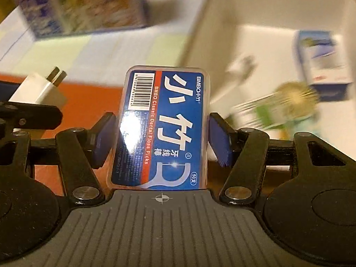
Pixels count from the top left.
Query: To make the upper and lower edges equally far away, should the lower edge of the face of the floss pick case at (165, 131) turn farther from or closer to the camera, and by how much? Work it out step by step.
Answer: Normal (right, down, forward): [0.01, -0.36, -0.93]
Result: Turn it 22 degrees farther from the camera.
